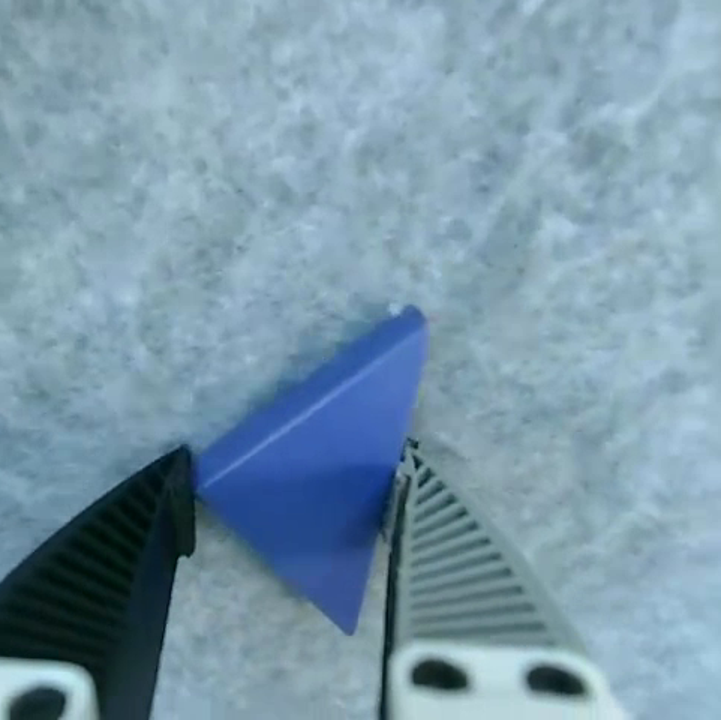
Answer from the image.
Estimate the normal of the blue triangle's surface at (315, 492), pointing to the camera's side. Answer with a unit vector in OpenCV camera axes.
(0.30, 0.46, -0.83)
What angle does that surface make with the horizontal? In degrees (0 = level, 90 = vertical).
4 deg.
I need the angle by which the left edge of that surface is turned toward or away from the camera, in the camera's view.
18 deg toward.
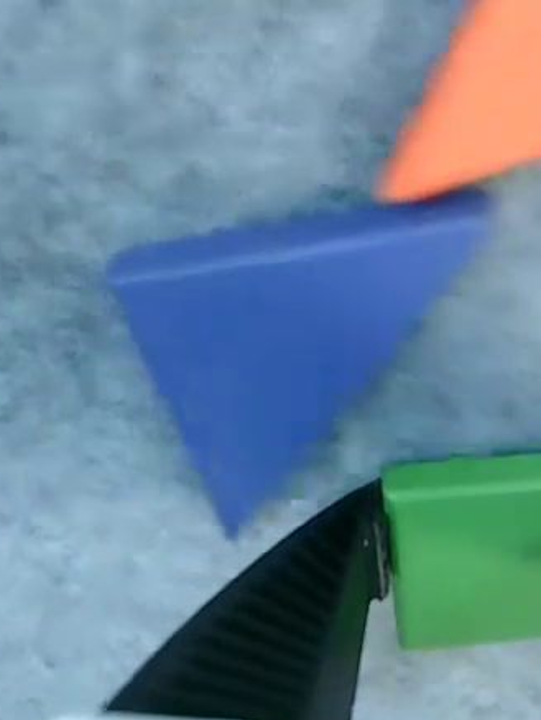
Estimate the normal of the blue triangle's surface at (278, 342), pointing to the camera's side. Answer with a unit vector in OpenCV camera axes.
(-0.13, 0.56, -0.82)
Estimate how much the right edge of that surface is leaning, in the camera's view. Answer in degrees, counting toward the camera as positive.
8
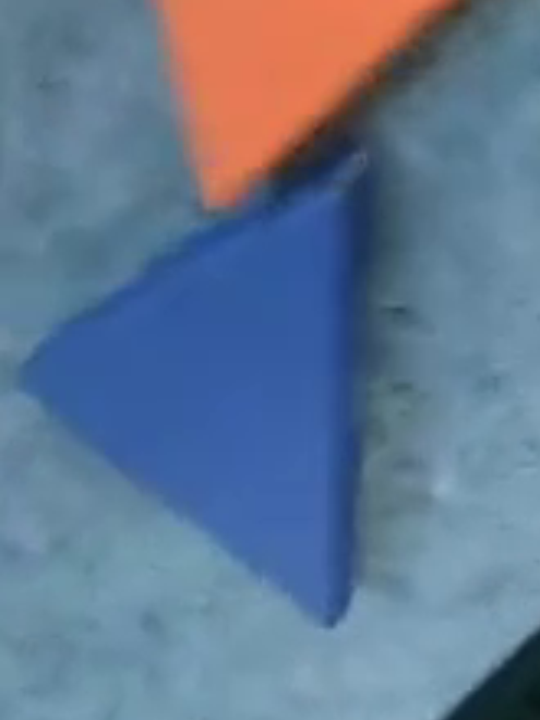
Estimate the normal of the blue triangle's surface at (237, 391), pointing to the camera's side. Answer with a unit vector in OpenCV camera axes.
(-0.35, 0.59, -0.73)
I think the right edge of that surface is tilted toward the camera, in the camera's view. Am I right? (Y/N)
Y
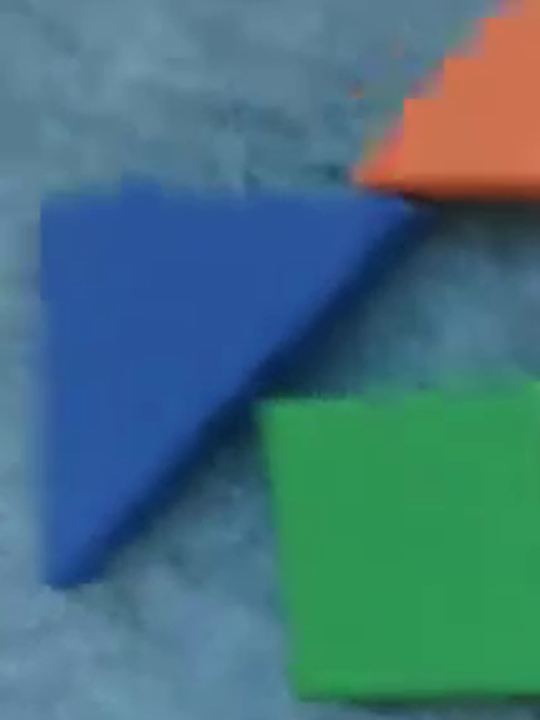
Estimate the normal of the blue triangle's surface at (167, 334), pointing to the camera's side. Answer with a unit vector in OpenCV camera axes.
(-0.55, -0.01, -0.84)
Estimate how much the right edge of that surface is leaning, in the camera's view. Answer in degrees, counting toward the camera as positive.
37
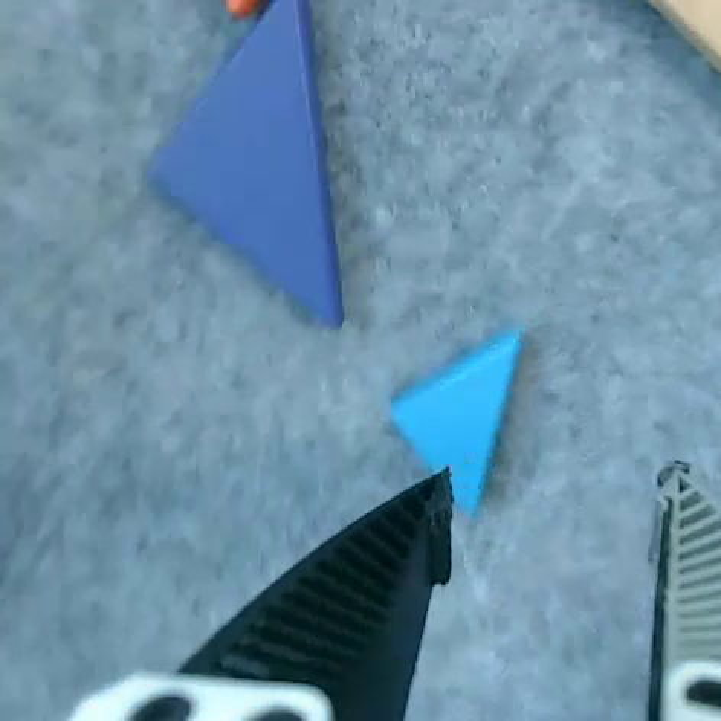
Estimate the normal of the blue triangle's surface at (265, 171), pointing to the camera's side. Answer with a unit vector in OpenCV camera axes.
(-0.12, 0.37, -0.92)
